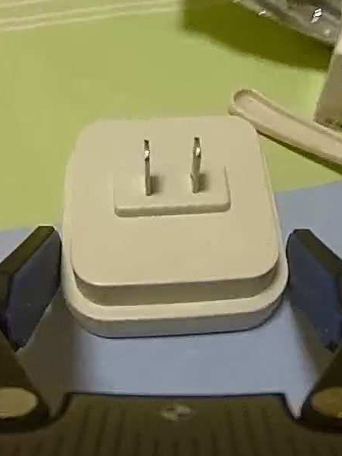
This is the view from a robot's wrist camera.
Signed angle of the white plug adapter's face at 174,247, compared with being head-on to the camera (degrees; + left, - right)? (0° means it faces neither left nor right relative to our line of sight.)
-1
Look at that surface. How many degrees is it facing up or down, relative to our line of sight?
26 degrees up
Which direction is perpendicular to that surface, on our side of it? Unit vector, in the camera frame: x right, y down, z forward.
x=0.01, y=-0.46, z=-0.89
